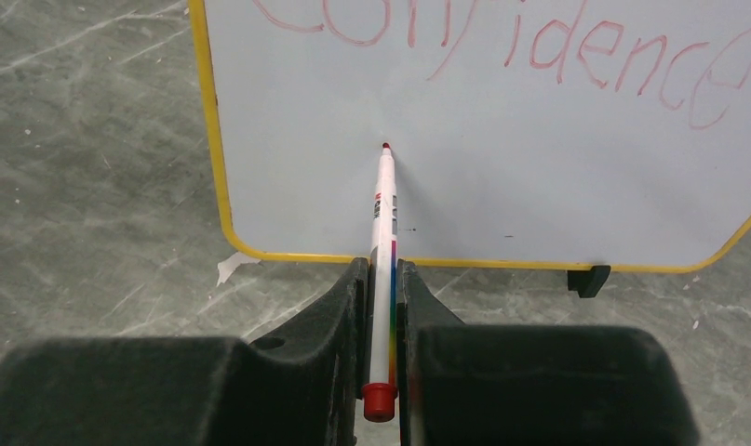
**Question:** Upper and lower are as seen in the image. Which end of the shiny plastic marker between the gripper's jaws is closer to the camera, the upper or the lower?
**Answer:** Lower.

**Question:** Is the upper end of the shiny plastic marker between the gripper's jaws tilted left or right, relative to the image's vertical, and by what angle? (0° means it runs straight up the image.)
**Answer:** Right by 2 deg.

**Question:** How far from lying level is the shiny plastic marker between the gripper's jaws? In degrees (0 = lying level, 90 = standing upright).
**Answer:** 37 deg.

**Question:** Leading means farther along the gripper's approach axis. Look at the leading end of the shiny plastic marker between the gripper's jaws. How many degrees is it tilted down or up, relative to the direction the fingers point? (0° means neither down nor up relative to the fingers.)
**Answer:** Down by 10 deg.

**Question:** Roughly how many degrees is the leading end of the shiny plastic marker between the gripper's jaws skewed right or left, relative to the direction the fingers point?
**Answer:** Left by 1 deg.

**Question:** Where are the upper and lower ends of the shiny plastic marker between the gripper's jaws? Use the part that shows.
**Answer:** (387, 143) and (379, 421)

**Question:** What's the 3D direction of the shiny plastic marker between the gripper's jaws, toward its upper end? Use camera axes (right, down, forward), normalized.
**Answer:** x=0.04, y=-0.65, z=0.76

